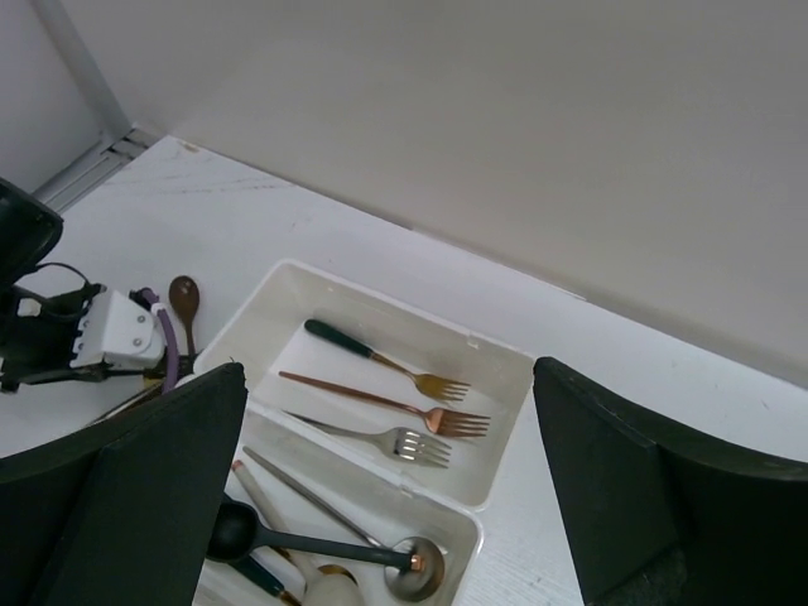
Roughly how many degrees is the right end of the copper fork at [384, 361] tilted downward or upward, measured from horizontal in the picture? Down by 27°.
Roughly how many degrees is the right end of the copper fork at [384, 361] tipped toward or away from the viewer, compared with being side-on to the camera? Toward by 15°.
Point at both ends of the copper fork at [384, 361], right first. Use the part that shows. [462, 400] and [305, 321]
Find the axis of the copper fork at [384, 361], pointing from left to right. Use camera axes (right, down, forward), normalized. x=0.88, y=0.41, z=-0.26
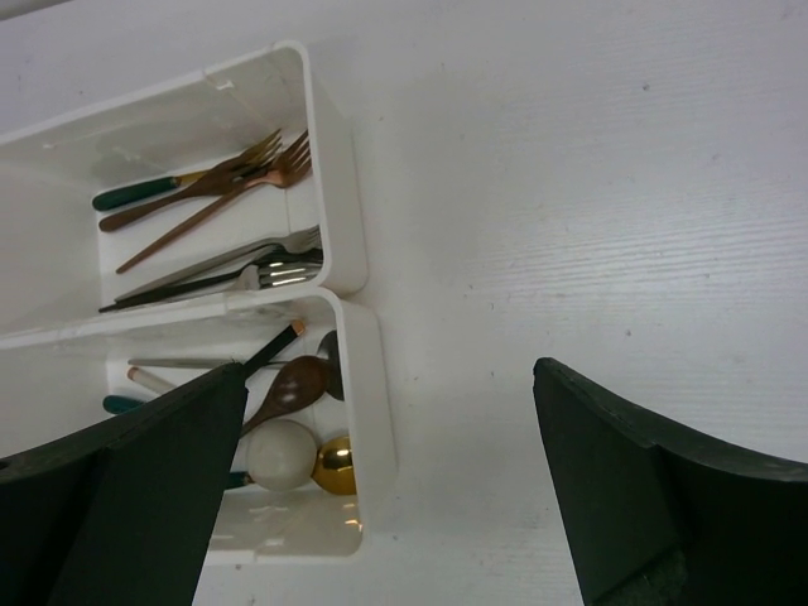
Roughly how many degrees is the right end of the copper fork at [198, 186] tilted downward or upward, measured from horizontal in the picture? Up by 25°.
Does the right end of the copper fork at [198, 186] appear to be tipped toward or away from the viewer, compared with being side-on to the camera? Toward.
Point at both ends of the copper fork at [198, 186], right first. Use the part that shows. [286, 146] and [101, 231]
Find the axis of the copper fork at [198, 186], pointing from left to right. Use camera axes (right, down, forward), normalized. x=0.91, y=-0.29, z=-0.28
